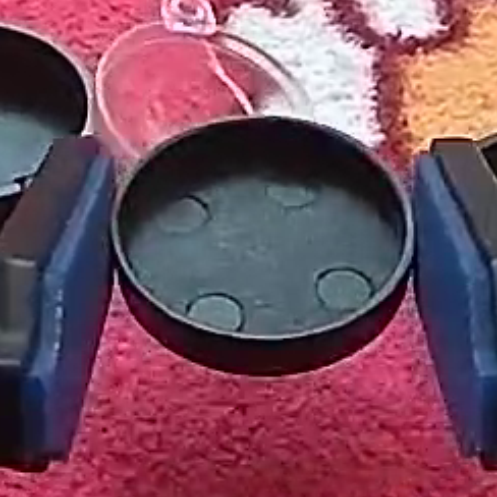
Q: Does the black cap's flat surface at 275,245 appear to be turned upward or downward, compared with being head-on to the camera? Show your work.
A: Normal (right, down, forward): [-0.02, -0.66, -0.75]
Result: Up
